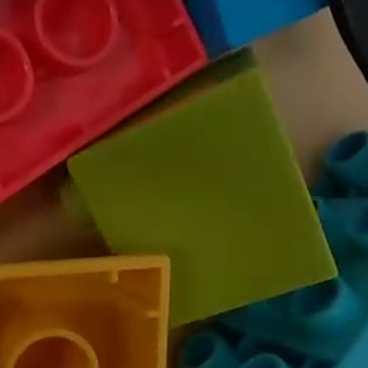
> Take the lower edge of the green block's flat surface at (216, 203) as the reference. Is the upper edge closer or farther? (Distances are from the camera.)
Closer
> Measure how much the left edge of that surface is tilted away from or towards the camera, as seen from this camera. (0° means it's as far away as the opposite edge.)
7 deg towards
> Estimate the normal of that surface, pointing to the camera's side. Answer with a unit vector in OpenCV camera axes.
(0.07, 0.15, -0.99)
